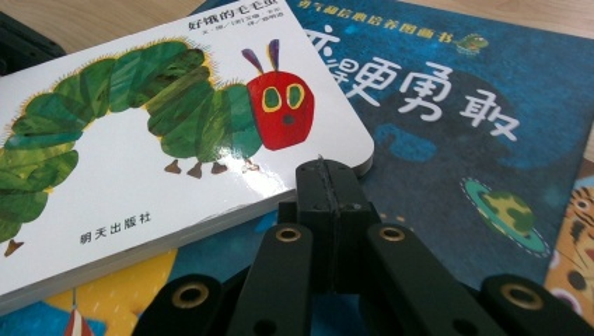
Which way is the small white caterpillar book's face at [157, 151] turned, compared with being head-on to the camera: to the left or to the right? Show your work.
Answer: Normal (right, down, forward): [-0.11, -0.50, -0.86]
Result: left
